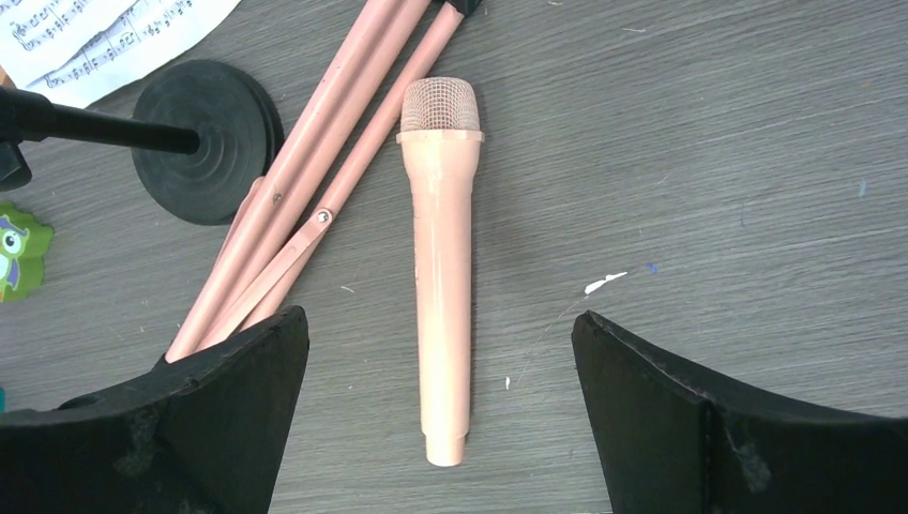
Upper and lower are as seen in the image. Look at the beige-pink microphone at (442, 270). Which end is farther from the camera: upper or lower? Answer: The lower end.
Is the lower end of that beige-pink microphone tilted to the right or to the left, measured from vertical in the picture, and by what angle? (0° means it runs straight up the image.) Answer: 1° to the right.
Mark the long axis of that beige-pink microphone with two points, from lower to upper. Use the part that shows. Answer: (445, 466) and (439, 77)
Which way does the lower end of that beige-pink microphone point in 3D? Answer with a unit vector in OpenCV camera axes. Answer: [0.01, 0.98, 0.20]
